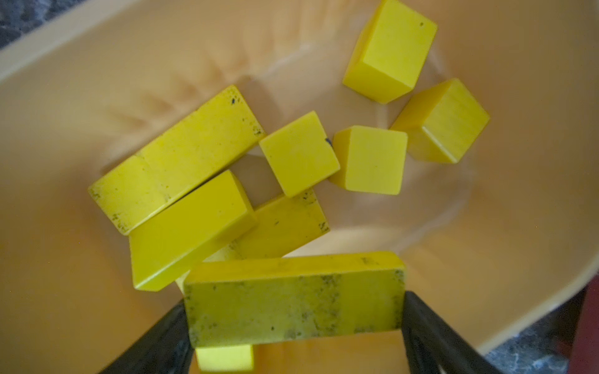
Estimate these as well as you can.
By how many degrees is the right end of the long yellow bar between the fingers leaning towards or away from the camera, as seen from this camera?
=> Away from the camera by 4°.
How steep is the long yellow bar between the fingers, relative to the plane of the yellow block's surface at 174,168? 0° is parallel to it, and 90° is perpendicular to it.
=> 2°.
